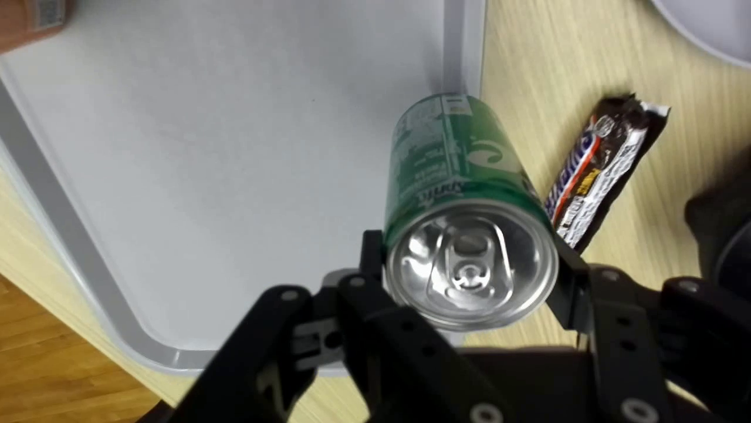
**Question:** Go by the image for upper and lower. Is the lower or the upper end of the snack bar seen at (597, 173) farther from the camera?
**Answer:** lower

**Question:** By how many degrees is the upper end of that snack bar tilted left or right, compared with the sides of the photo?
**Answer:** 29° right

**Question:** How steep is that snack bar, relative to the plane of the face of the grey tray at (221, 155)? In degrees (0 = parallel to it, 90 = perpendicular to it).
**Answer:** 2°

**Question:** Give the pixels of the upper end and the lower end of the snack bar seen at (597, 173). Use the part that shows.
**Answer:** (639, 95) and (558, 243)

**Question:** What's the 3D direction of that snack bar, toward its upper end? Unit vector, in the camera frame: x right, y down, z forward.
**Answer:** x=0.20, y=-0.82, z=-0.54

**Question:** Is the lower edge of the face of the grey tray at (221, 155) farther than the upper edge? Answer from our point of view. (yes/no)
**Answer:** yes

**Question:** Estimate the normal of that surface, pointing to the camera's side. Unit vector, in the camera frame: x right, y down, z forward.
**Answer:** x=-0.05, y=0.57, z=-0.82

